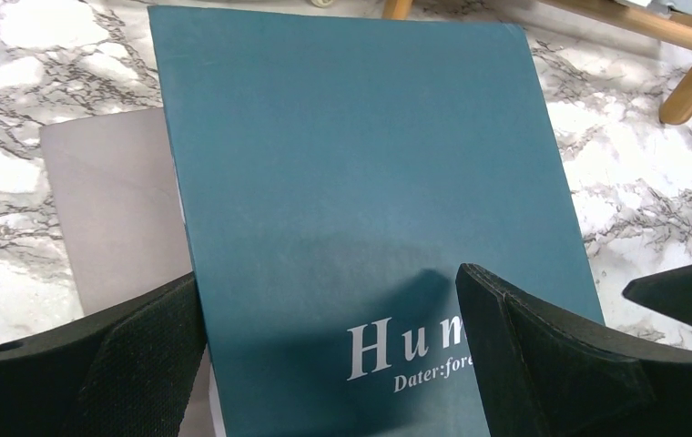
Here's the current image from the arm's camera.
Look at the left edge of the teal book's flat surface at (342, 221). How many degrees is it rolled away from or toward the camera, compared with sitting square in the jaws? Toward the camera by 19°
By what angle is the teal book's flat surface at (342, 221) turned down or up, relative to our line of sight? Up by 8°
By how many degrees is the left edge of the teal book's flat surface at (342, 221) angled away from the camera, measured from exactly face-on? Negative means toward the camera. -18
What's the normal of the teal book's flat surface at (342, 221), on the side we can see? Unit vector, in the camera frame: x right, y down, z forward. [0.32, -0.14, -0.94]
